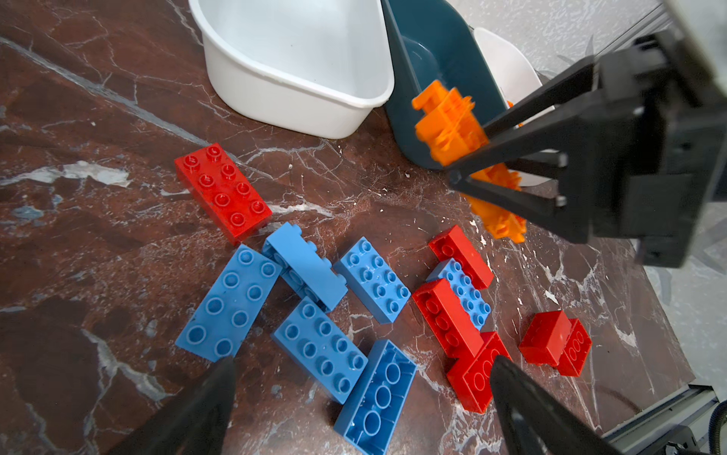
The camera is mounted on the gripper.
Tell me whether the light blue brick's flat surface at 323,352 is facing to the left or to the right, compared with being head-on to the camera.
To the right
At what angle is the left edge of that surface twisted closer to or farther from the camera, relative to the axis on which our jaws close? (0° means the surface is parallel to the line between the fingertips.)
27° closer to the camera
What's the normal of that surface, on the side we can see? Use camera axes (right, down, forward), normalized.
[0.47, -0.38, -0.80]
